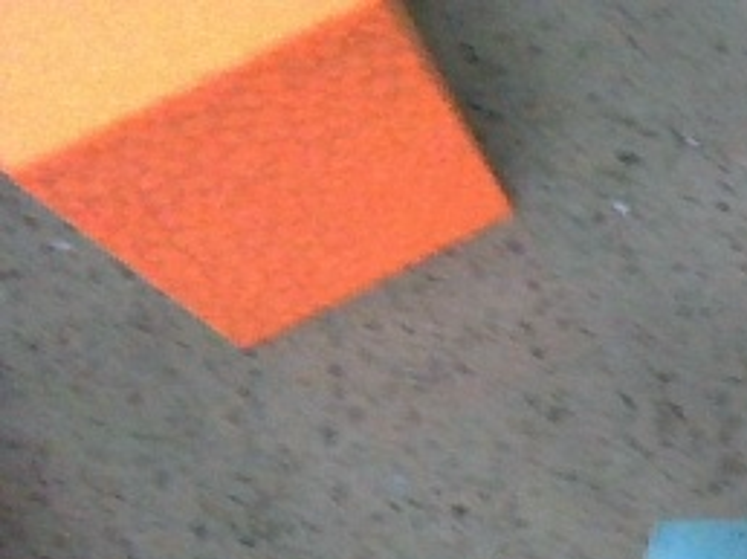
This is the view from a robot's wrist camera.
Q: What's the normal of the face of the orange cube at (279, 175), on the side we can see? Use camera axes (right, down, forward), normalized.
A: [0.35, 0.76, -0.54]
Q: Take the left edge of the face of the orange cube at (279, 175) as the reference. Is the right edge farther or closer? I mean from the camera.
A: Farther.
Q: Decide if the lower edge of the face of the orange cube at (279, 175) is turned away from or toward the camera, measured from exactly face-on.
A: Away.
